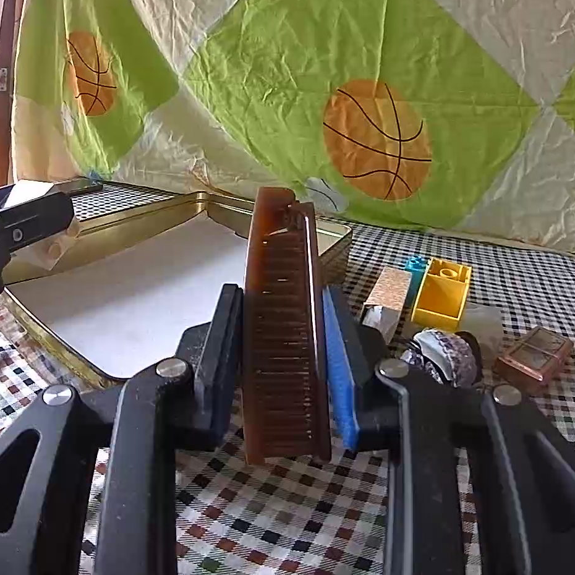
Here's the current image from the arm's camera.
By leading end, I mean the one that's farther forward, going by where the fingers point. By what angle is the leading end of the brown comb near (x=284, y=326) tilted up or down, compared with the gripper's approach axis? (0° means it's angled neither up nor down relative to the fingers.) up by 36 degrees
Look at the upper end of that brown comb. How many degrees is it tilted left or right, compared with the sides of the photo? left by 2 degrees
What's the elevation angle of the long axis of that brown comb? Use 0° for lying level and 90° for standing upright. 36 degrees
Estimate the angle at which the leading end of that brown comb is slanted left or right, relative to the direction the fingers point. left by 2 degrees
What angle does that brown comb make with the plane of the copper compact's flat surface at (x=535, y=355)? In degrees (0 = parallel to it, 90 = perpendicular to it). 37 degrees
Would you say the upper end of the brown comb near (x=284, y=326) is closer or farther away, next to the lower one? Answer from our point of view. farther away
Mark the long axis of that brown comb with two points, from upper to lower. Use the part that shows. (x=280, y=187) and (x=289, y=463)
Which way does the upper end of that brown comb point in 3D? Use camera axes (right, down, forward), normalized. x=-0.04, y=-0.90, z=0.43
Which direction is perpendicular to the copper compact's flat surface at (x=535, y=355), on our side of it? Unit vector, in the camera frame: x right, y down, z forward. x=0.07, y=-0.89, z=-0.45
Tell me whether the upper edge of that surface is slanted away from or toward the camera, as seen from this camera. away
